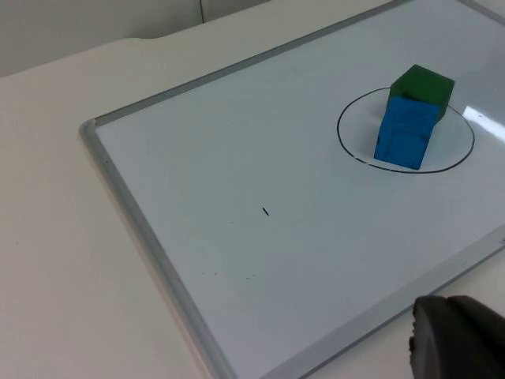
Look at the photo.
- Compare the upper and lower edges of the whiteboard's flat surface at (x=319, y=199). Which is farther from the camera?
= Upper
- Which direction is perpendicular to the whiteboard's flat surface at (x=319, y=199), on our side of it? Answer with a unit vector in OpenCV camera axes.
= (-0.06, -0.66, -0.75)
